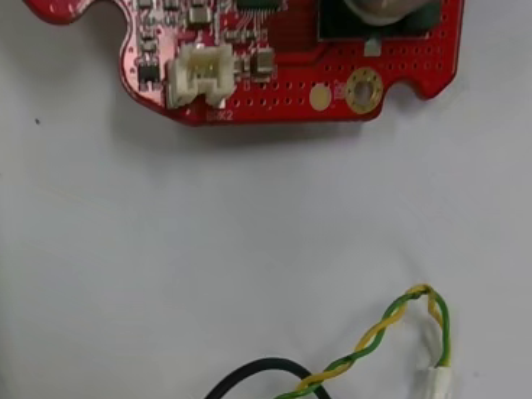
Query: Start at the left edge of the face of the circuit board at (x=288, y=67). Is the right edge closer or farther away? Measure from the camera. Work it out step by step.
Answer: Normal (right, down, forward): x=0.31, y=-0.02, z=-0.95
Result: farther away
